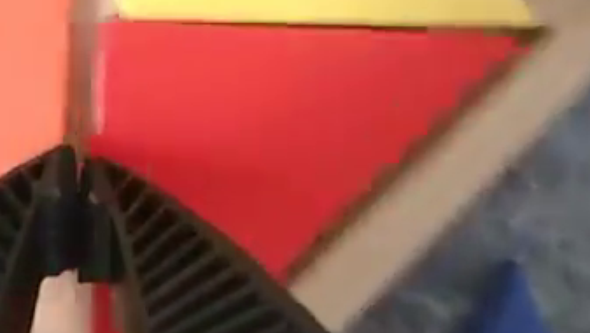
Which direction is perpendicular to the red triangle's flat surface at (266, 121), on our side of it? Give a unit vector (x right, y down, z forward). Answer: [0.22, 0.24, -0.95]
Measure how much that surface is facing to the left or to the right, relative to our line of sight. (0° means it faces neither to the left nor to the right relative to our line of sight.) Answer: Right by 11°.
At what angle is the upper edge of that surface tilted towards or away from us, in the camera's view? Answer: Towards by 11°.
